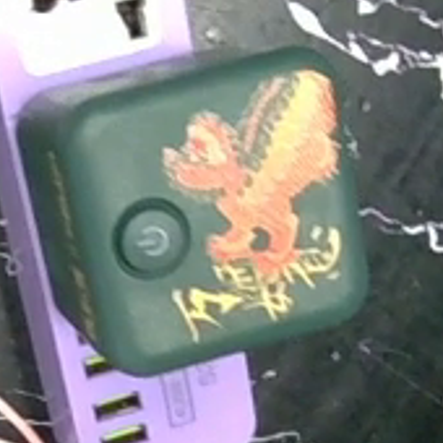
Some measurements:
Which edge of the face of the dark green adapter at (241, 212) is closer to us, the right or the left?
left
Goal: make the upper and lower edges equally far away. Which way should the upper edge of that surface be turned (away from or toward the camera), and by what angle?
turn it 7 degrees away from the camera
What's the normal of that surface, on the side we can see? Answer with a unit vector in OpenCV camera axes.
[0.33, 0.13, -0.94]
